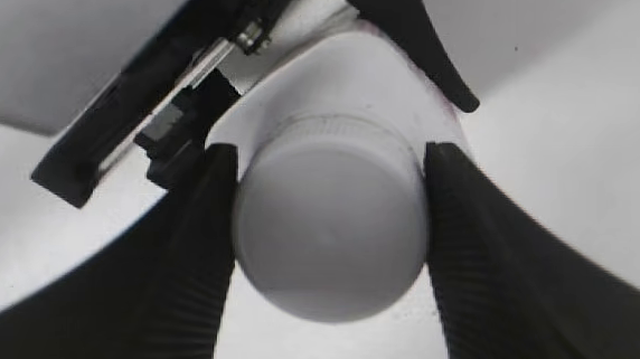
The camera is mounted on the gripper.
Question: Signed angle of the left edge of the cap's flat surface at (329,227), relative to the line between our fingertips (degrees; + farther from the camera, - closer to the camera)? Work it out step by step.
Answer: Normal (right, down, forward): x=-0.15, y=0.35, z=-0.92
Line between the fingertips: x=1.00, y=-0.01, z=-0.01
Result: 9

